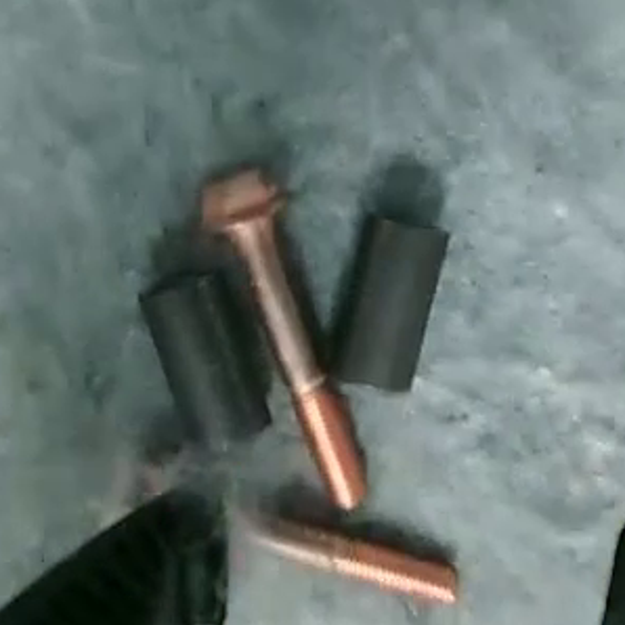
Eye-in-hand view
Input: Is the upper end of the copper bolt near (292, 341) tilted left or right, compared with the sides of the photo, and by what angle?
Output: left by 21°
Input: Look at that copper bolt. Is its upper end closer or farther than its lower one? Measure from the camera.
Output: closer
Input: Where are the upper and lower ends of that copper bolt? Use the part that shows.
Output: (229, 176) and (354, 507)
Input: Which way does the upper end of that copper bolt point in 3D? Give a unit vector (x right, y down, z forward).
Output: (-0.34, -0.91, -0.22)
